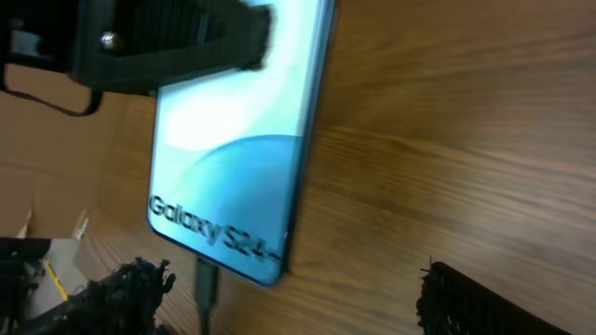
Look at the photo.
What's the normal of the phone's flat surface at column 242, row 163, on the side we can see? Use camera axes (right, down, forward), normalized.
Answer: [-0.48, 0.06, -0.88]
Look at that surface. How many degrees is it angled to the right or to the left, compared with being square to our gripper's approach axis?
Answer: 30 degrees left.
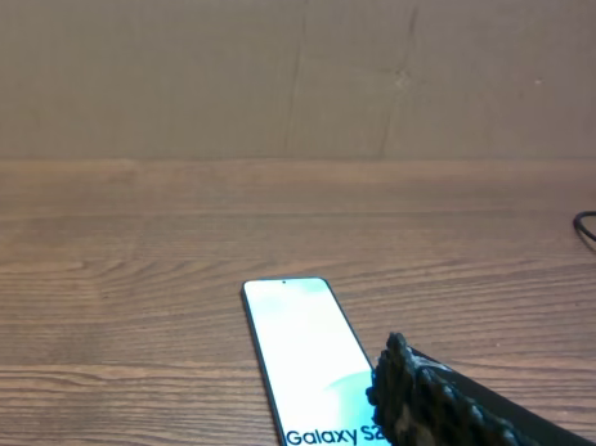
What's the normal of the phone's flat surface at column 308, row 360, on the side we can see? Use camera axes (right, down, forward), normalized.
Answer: [0.13, -0.85, -0.51]
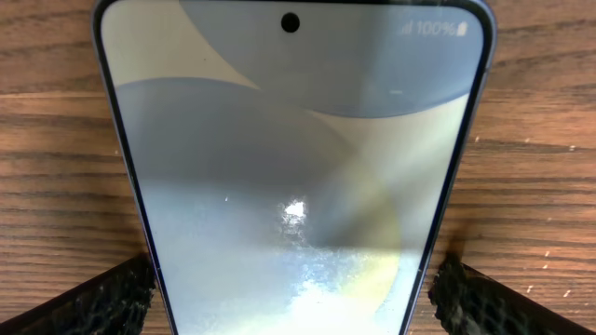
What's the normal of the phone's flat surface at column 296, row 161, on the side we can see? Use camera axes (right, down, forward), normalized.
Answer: [-0.01, 0.46, -0.89]
